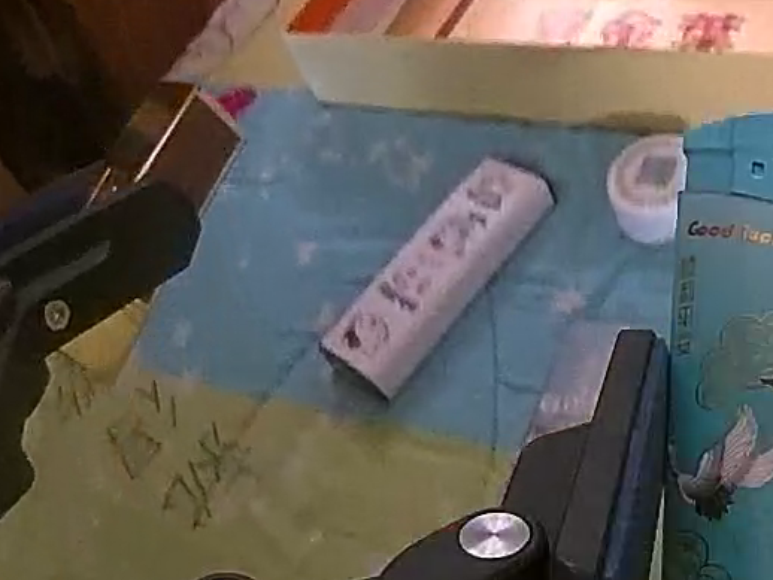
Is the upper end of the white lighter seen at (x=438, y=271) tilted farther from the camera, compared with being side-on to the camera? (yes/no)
Yes

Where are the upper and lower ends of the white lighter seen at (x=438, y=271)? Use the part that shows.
(x=532, y=166) and (x=347, y=377)

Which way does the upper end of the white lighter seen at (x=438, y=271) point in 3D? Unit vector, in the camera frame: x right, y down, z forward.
x=0.66, y=-0.72, z=0.21

